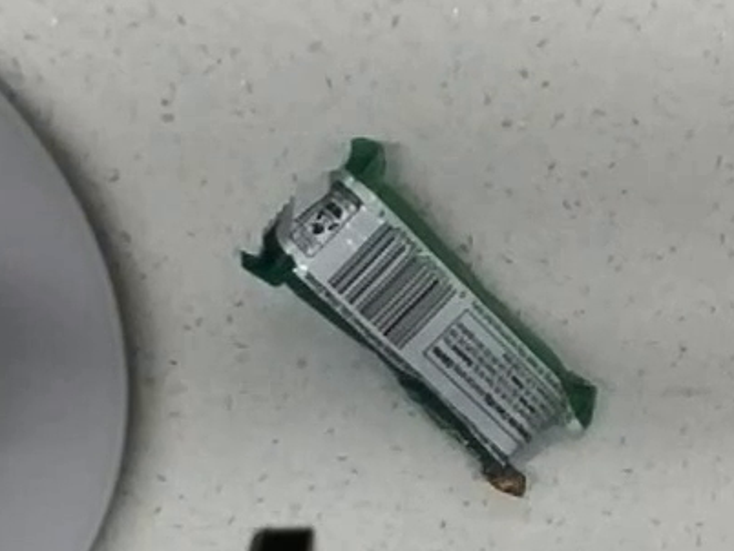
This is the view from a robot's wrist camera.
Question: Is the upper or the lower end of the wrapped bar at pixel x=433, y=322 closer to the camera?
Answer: Upper.

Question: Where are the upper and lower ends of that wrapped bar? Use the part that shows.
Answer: x=302, y=188 and x=562, y=454

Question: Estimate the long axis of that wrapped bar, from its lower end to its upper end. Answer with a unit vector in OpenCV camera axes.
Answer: (-0.65, -0.66, -0.38)

